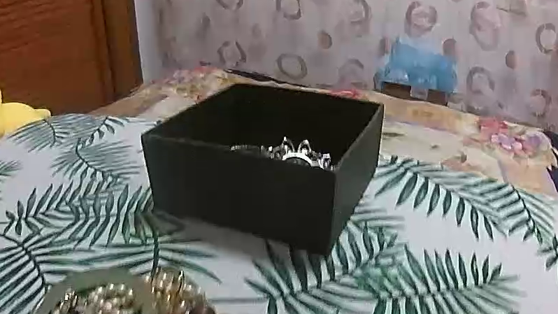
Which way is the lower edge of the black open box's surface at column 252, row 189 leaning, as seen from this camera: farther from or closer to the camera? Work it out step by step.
Normal (right, down, forward): (-0.40, 0.41, -0.82)
Result: Farther
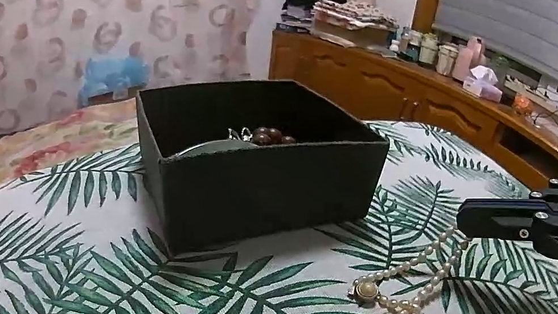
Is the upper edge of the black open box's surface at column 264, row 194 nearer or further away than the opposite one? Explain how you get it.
Normal (right, down, forward): (0.41, 0.46, -0.79)
Result: Nearer
